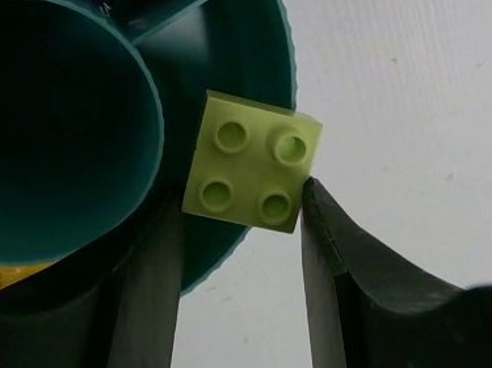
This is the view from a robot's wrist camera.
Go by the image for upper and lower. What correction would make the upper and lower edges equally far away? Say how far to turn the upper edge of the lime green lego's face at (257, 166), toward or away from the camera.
turn it 12 degrees away from the camera
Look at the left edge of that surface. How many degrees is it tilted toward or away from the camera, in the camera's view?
5 degrees toward
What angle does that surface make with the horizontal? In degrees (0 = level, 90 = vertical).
17 degrees
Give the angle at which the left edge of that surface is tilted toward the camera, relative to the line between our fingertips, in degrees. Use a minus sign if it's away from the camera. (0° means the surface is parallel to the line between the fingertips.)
6
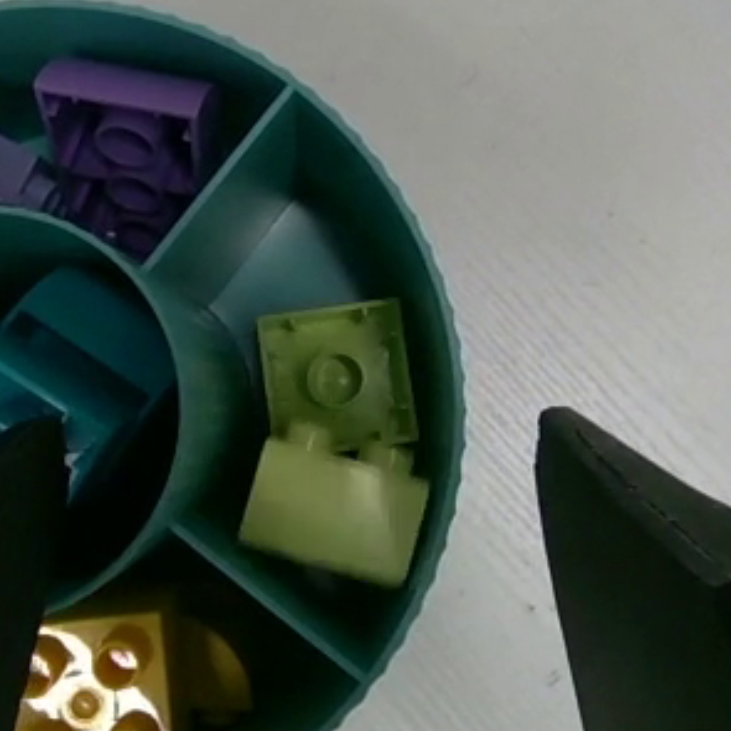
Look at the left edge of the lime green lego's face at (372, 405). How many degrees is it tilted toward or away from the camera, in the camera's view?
3 degrees away
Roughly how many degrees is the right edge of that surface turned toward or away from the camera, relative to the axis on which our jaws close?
5 degrees toward
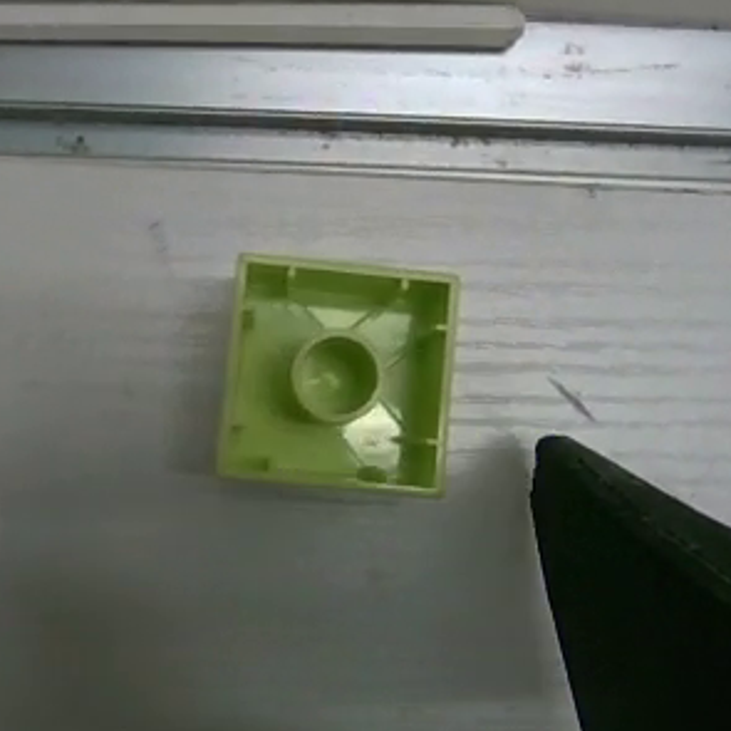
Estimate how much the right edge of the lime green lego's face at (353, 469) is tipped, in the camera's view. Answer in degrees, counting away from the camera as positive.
6
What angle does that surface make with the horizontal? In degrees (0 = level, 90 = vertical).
2 degrees
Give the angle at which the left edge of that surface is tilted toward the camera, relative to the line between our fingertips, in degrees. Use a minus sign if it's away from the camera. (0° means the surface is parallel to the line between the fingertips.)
2
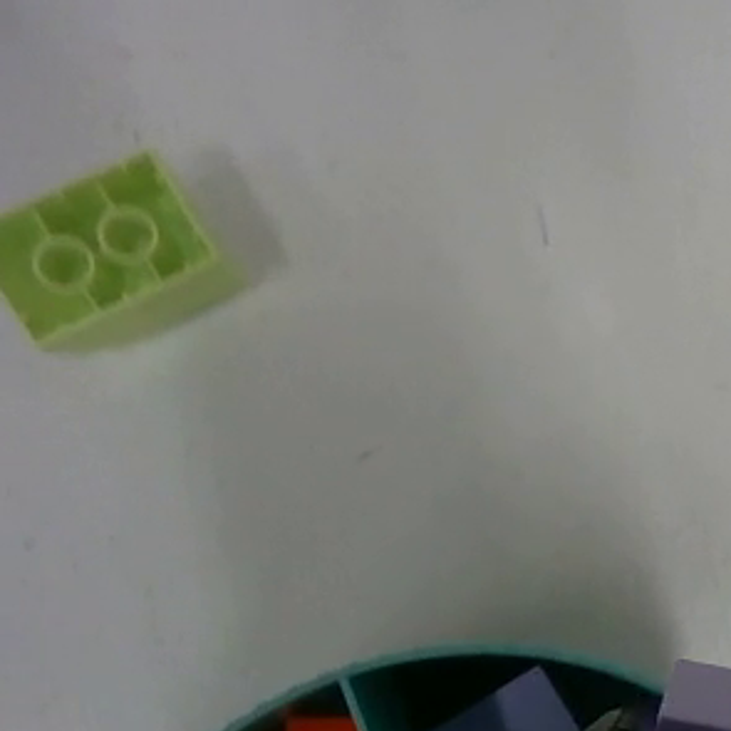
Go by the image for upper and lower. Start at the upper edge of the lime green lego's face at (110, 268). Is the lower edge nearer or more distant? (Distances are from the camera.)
nearer
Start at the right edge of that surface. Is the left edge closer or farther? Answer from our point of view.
farther
